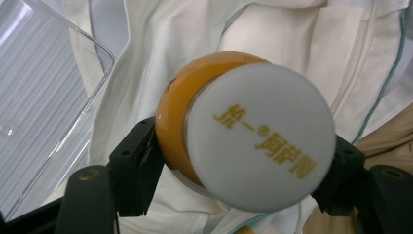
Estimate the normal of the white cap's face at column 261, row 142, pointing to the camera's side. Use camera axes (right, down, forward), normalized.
x=0.06, y=0.01, z=-1.00
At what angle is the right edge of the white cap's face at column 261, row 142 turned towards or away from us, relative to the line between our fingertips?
away from us by 4°
